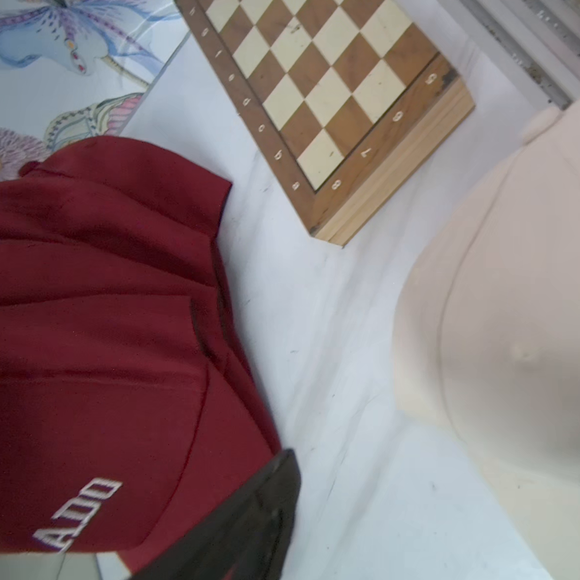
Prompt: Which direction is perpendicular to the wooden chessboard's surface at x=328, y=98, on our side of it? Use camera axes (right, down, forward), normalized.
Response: (-0.72, -0.05, -0.69)

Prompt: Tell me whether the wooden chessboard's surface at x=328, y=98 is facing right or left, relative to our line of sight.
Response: Left

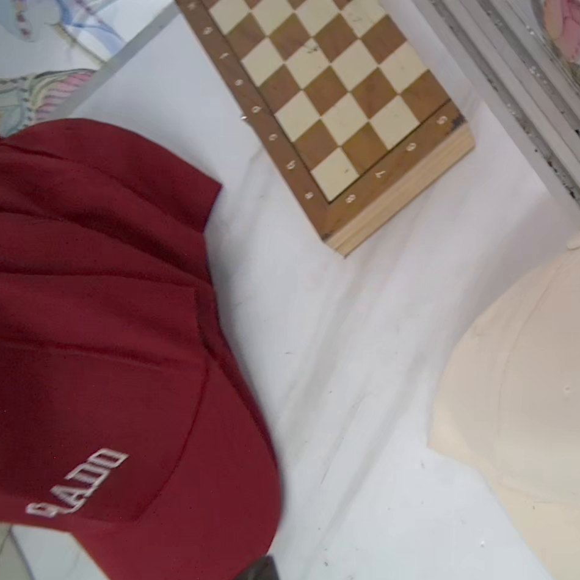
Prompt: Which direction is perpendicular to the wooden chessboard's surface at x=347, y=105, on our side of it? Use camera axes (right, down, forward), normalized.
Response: (-0.57, -0.19, -0.80)

